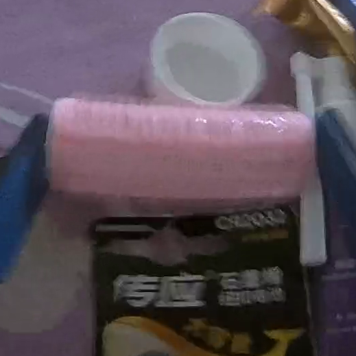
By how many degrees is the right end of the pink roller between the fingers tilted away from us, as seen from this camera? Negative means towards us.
6
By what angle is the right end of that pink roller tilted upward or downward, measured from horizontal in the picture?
Downward by 2 deg.
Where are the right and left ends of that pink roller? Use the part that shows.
(x=314, y=155) and (x=48, y=147)
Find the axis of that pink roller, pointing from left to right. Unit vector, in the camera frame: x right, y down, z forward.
(1.00, 0.02, 0.09)
